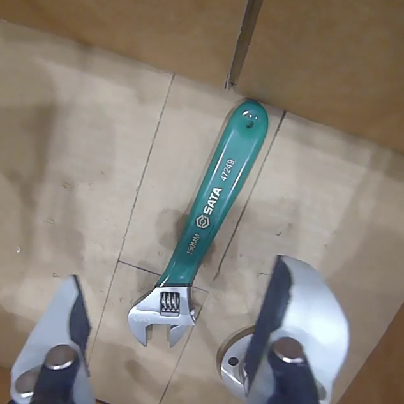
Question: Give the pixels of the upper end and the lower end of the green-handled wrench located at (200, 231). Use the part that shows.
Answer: (257, 102) and (148, 347)

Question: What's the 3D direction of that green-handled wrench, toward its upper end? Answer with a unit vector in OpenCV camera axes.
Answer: x=0.40, y=-0.91, z=-0.10

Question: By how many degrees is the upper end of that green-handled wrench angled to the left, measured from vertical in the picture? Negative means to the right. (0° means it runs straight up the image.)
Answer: -24

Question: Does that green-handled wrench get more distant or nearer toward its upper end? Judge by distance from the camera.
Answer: nearer

